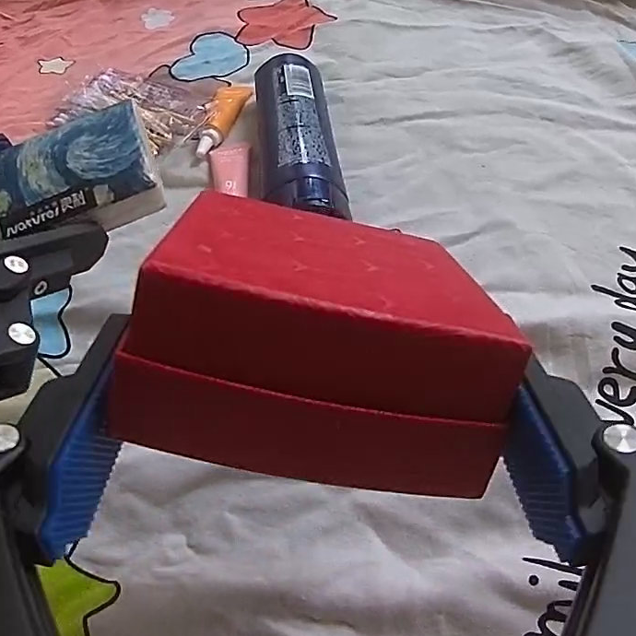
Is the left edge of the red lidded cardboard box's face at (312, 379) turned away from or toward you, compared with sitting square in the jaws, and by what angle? toward me by 1°
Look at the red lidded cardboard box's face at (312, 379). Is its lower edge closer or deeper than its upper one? deeper
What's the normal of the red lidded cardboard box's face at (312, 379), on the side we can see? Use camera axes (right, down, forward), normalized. (0.04, 0.35, -0.94)
